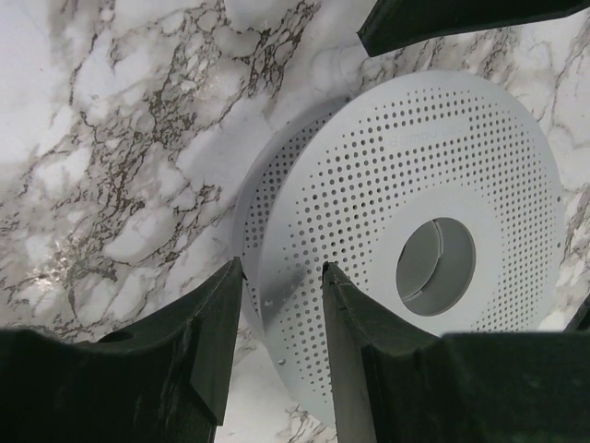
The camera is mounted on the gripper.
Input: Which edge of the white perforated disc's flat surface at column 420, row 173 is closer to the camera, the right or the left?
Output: the left edge
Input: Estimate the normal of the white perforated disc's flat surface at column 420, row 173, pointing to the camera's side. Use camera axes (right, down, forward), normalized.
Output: [0.34, 0.14, -0.93]
